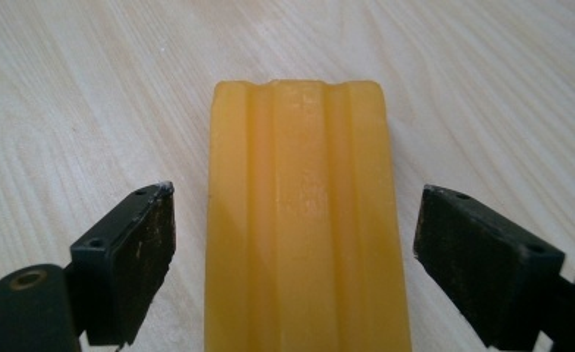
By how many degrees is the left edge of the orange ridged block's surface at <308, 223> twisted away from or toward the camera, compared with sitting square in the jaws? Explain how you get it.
Normal (right, down, forward): [0.08, -0.24, -0.97]
Line between the fingertips: [1.00, 0.01, 0.08]
Result: 0 degrees
